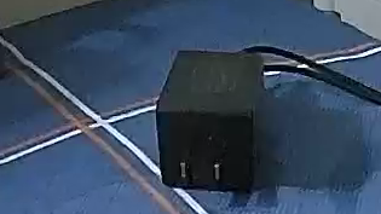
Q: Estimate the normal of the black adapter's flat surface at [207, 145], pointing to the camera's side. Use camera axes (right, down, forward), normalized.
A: x=-0.09, y=0.40, z=-0.91
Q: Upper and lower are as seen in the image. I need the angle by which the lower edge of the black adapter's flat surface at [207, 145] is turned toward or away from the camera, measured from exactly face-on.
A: Away by 27°
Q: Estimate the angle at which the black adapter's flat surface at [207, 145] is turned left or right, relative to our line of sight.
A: Left by 5°
